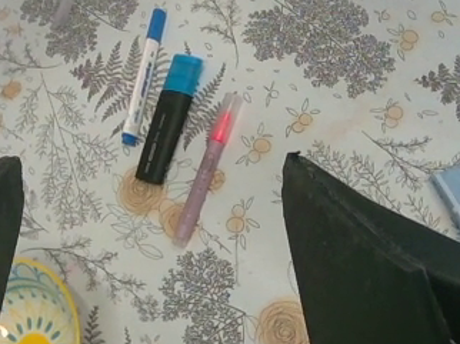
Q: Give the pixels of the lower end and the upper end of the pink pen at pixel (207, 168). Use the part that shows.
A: (178, 244) and (235, 94)
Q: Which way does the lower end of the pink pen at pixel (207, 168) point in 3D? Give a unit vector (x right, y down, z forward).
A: [-0.35, 0.93, -0.16]
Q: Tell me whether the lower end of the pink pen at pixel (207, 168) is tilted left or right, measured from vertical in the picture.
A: left
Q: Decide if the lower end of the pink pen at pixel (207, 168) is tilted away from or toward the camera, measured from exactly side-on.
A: toward
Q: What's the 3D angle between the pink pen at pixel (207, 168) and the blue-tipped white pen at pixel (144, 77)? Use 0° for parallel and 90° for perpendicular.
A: 12 degrees
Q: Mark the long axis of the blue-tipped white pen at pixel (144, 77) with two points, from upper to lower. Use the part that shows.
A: (160, 8) and (127, 145)
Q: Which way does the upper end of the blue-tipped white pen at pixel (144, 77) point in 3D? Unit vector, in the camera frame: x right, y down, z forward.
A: [0.17, -0.95, 0.26]
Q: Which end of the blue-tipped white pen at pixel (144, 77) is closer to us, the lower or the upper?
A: lower
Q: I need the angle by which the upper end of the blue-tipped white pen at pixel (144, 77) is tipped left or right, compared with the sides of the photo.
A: right by 13 degrees
